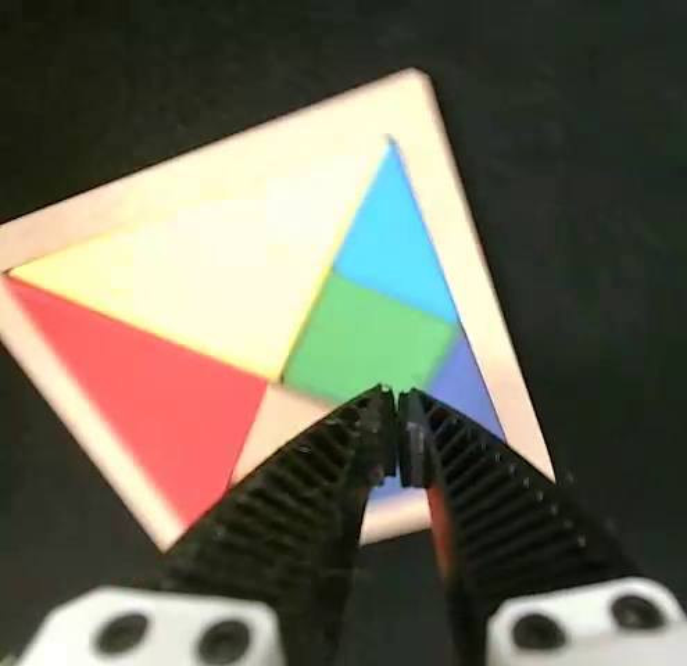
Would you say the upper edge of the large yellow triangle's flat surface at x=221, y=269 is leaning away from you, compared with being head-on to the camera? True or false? false
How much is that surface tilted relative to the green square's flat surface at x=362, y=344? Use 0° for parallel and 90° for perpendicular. 2°
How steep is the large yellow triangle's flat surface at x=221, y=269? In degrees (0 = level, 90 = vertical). 1°
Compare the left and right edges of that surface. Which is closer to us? right
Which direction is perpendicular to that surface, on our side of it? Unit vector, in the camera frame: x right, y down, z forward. x=-0.08, y=0.46, z=-0.88
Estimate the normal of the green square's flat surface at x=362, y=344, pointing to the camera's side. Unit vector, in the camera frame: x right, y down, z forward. x=-0.10, y=0.44, z=-0.89
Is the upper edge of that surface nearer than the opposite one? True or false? true
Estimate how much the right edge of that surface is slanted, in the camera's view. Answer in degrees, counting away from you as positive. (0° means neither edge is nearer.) -5
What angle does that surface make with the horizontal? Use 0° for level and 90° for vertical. 1°
